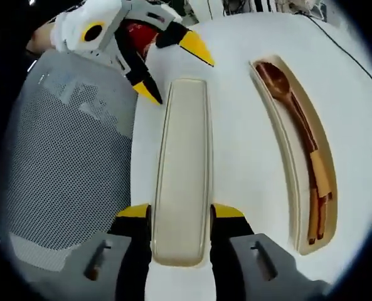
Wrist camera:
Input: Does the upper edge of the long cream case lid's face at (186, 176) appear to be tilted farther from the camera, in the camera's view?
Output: yes
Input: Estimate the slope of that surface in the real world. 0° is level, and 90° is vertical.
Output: 25°
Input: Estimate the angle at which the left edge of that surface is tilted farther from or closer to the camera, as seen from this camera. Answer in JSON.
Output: {"direction": "none", "degrees": 0}
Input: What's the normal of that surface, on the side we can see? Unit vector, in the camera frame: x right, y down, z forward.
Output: [0.01, -0.33, -0.94]
